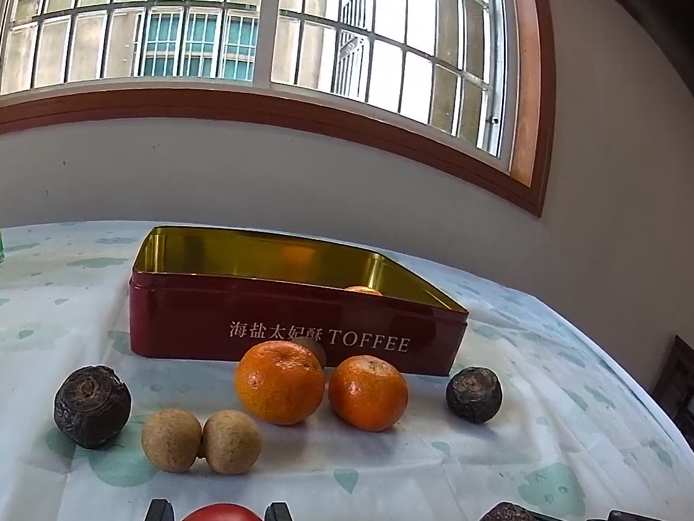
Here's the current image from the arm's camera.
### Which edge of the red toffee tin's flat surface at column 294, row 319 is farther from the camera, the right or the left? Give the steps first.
Normal (right, down, forward): x=0.37, y=0.23, z=-0.90
Result: Right

